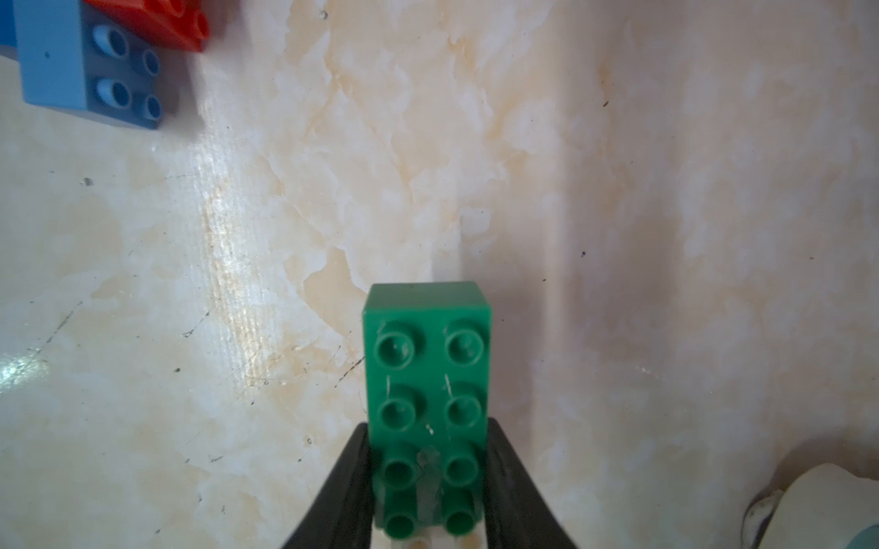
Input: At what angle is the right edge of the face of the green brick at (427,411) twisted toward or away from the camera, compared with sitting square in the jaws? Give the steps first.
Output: Normal (right, down, forward): (0.09, 0.16, -0.98)
Line between the fingertips: (1.00, 0.01, 0.03)
Result: 4° away
